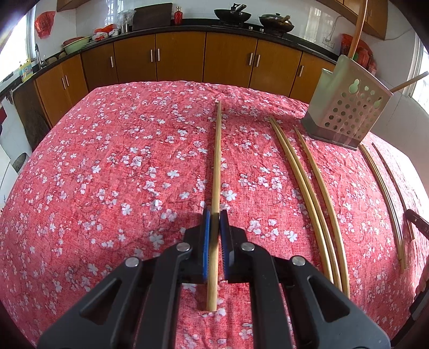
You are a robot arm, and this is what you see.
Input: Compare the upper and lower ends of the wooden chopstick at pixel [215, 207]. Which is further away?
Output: the upper end
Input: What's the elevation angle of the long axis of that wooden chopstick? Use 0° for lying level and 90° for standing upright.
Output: 1 deg
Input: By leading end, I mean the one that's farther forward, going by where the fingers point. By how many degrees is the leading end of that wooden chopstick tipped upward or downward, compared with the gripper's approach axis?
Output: upward by 36 deg
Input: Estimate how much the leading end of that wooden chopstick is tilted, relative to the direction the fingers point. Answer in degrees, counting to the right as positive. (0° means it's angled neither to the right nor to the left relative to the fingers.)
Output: 3
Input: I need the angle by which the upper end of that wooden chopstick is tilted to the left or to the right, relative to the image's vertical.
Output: to the right by 2 deg
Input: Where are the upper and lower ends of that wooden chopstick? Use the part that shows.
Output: [219, 101] and [210, 311]
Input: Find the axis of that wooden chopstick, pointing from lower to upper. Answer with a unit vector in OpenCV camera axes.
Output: x=0.04, y=-0.77, z=0.63
